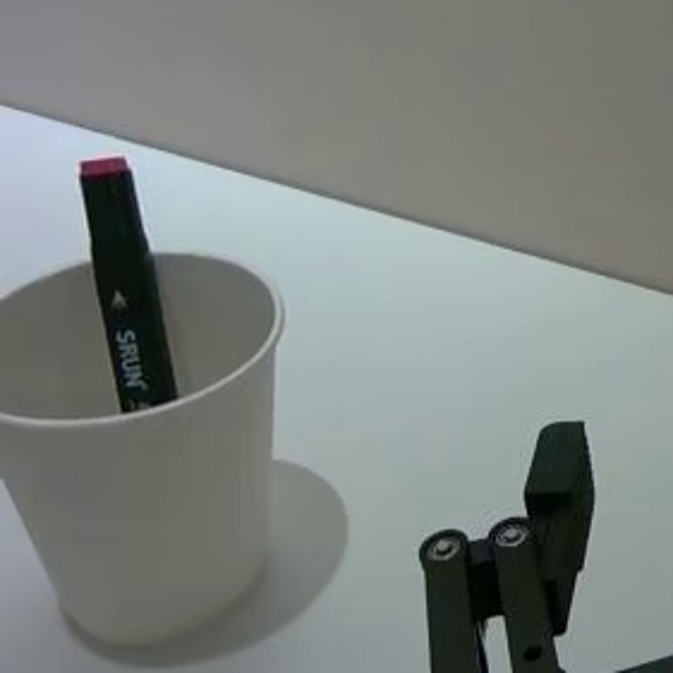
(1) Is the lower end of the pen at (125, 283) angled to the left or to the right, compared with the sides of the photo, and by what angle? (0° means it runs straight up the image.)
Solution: 11° right.
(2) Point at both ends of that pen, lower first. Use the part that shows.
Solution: (148, 407) and (102, 159)
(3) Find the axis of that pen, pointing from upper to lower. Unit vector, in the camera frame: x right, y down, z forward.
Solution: x=0.20, y=0.97, z=0.11
